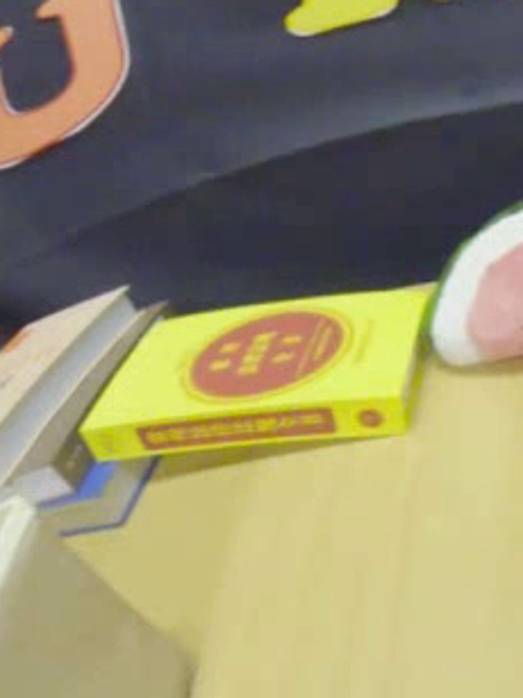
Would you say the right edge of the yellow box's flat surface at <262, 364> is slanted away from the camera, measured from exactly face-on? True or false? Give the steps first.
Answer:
Normal (right, down, forward): x=-0.26, y=-0.83, z=-0.50
Result: False
